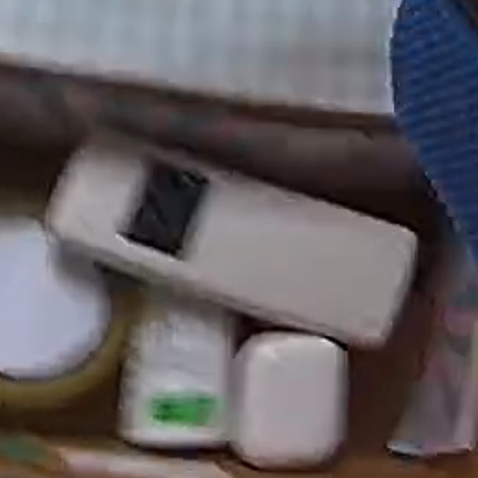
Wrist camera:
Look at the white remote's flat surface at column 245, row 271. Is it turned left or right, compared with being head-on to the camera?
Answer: right
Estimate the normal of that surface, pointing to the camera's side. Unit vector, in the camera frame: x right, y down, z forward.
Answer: x=0.17, y=-0.10, z=-0.98
